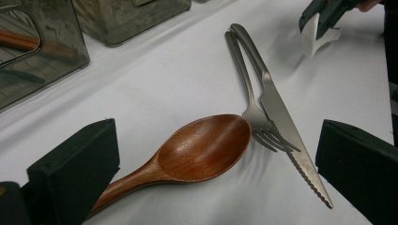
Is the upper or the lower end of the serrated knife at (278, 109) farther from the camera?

the upper end

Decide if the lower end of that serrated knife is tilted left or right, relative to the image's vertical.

right

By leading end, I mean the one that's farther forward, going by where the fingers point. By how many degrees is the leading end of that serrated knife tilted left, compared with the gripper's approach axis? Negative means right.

7

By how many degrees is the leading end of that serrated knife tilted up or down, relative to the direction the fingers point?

34 degrees up

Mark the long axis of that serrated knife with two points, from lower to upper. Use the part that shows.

(323, 209) and (238, 21)

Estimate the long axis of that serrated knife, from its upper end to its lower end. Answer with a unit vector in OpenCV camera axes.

x=0.10, y=0.77, z=-0.62

